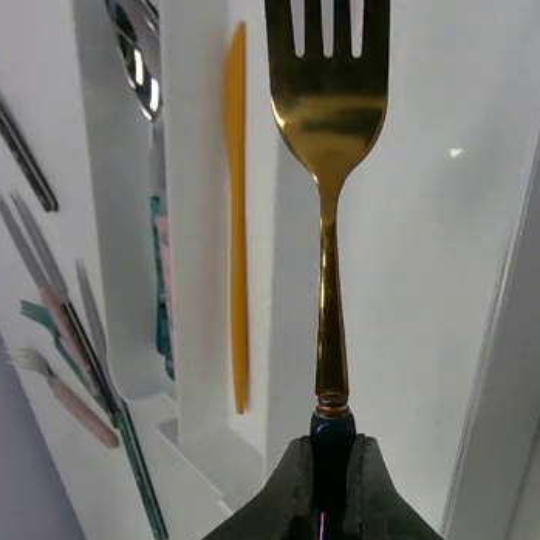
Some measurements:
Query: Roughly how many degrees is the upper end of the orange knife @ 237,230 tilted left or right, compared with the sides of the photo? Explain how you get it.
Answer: Ends: upper 234,21; lower 241,413
Result: Left by 1°.
